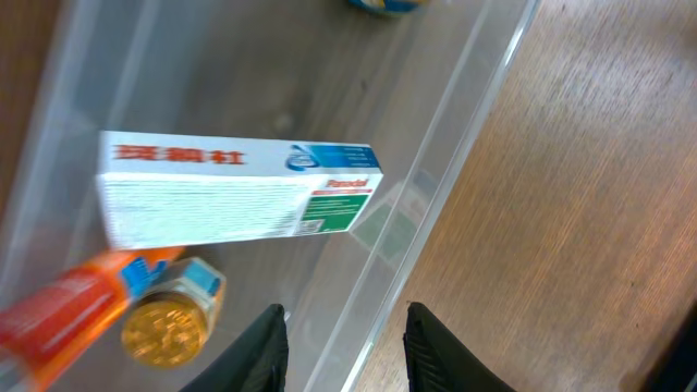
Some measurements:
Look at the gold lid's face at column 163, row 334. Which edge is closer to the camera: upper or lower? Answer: The upper edge
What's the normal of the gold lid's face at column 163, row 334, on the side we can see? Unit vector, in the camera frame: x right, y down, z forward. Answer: [0.11, 0.23, -0.97]
